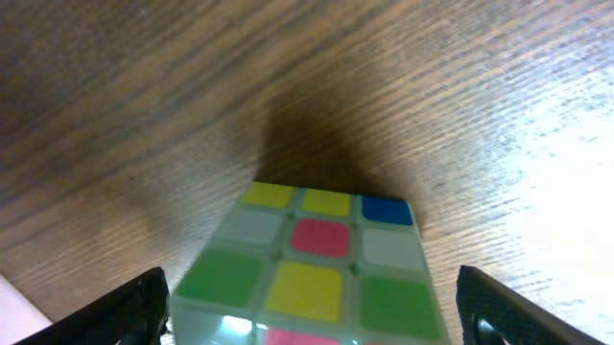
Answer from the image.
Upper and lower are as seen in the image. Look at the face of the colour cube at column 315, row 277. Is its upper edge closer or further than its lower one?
Further
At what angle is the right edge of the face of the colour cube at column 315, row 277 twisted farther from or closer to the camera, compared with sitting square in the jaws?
Farther from the camera by 3°
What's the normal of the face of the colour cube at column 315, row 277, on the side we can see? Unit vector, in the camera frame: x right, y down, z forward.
x=0.06, y=-0.90, z=-0.44
